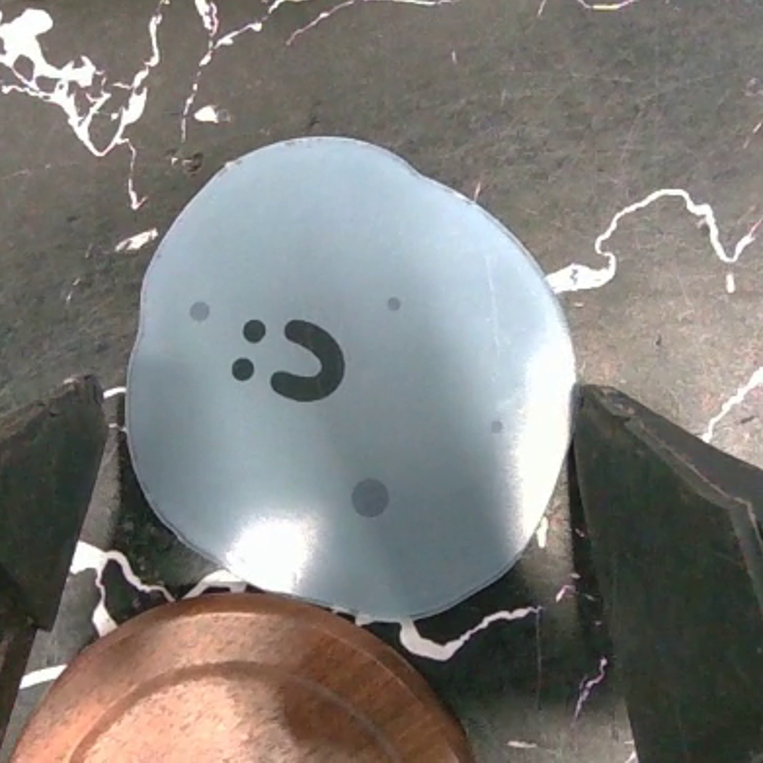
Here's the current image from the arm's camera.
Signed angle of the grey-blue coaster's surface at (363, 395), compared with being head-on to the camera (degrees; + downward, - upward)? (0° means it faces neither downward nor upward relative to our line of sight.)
2
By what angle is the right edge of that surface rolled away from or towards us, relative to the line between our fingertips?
6 degrees towards.
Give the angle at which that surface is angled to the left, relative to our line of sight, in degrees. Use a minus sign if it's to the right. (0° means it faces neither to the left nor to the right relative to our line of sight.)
6
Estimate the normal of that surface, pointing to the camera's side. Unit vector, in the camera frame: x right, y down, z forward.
x=-0.09, y=0.02, z=-1.00
